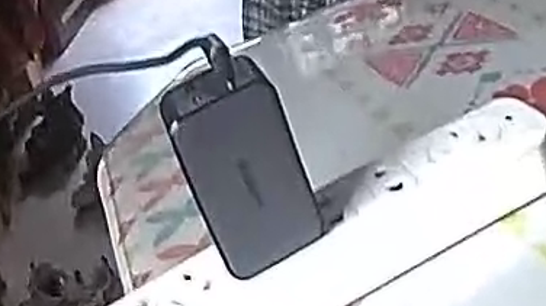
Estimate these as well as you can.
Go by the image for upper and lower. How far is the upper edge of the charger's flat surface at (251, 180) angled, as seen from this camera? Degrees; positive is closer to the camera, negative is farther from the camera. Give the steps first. Normal (right, down, forward): (0.20, 0.34, -0.92)
Result: 22
